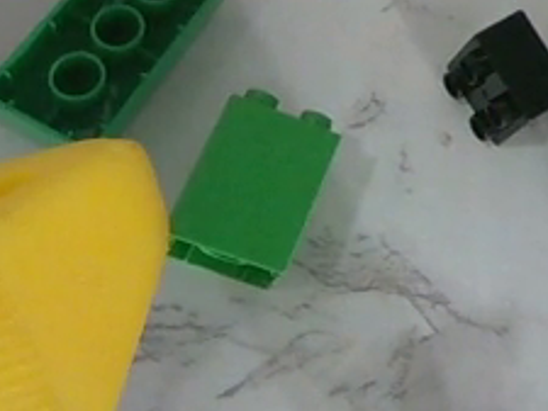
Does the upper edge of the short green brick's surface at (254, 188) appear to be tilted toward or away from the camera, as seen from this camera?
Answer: Away
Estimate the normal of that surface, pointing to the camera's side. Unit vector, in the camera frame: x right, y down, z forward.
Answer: (0.14, -0.18, -0.97)
